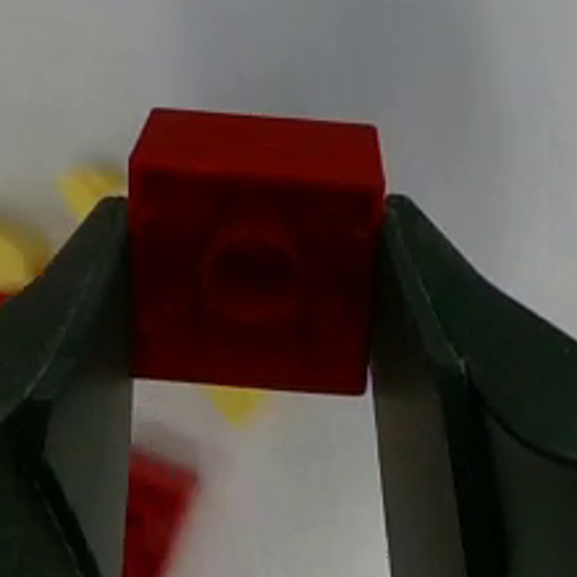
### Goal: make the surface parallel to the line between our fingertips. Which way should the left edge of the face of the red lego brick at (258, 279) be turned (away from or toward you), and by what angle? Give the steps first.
Normal (right, down, forward): x=0.01, y=0.56, z=-0.83
Line between the fingertips: x=1.00, y=-0.01, z=0.02
Result: turn it 1 degree toward me

